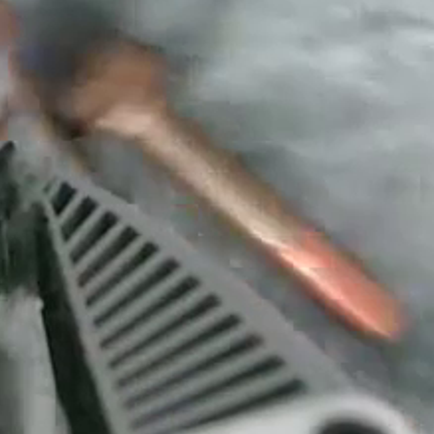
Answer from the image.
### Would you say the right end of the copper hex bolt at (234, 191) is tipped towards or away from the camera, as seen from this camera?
away

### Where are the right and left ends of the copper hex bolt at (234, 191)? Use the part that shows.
(399, 332) and (86, 66)

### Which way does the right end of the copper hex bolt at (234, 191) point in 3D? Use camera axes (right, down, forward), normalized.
x=0.69, y=0.57, z=0.44

